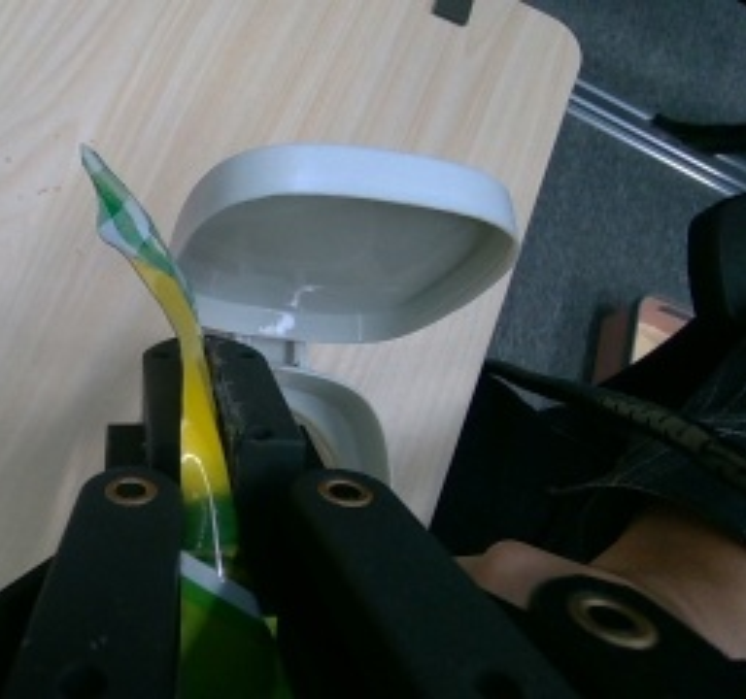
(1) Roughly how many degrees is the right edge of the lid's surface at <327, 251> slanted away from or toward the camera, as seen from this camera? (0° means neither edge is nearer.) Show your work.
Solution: Normal (right, down, forward): [0.05, 0.95, -0.32]
Result: 6 degrees away
